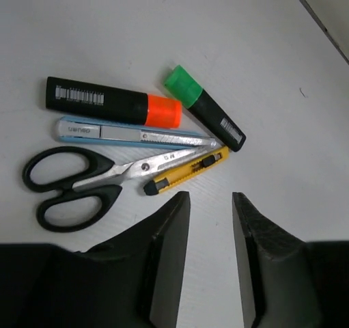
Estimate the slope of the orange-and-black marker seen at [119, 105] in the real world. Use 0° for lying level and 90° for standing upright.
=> 3°
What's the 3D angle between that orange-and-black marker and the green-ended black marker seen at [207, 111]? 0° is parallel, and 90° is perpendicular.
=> 32°
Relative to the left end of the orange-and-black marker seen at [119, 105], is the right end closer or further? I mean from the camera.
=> further
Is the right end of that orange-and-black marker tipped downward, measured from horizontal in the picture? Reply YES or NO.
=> YES
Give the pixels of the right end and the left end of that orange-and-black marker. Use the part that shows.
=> [181, 116] and [45, 93]
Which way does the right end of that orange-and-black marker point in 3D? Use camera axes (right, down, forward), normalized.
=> x=0.92, y=0.06, z=0.39
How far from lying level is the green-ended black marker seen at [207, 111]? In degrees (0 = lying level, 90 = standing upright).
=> 3°
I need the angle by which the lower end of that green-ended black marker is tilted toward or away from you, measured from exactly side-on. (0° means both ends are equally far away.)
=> away by 20°
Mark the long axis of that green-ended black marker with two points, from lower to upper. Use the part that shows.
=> [242, 146] and [170, 73]
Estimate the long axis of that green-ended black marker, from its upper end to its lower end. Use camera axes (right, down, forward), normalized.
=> x=0.72, y=0.58, z=0.37
